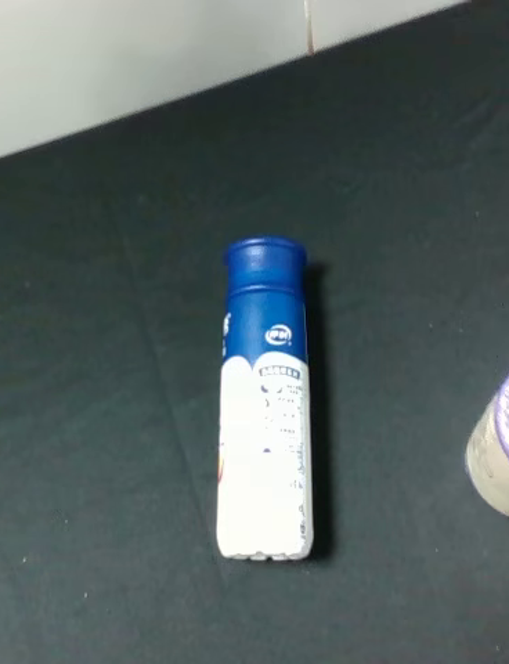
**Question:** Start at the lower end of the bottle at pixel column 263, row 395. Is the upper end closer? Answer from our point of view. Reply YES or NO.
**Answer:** NO

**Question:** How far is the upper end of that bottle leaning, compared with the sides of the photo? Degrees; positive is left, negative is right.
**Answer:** 1

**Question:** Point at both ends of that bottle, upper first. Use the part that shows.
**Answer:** column 261, row 237 and column 265, row 559

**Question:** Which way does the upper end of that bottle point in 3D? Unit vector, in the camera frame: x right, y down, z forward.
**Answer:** (-0.01, -0.94, 0.33)

